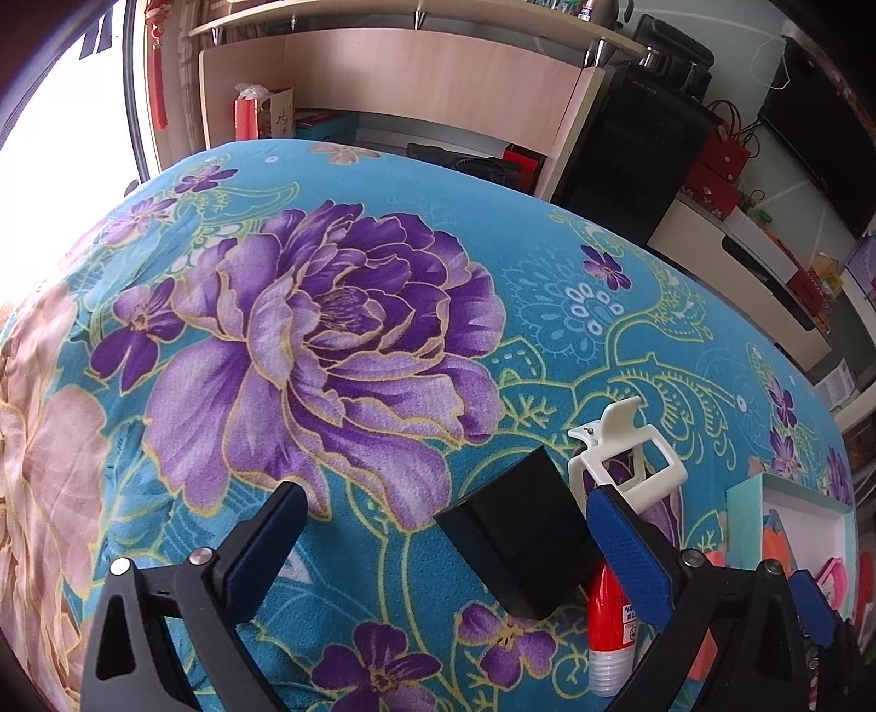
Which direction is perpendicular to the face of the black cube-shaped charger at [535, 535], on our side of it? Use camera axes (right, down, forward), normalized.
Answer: x=0.30, y=-0.45, z=-0.84
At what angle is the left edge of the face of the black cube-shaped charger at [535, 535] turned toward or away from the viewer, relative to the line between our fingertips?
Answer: toward by 18°
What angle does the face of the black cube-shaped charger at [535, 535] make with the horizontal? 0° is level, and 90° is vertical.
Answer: 10°
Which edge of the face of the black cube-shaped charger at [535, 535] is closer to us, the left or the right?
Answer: left
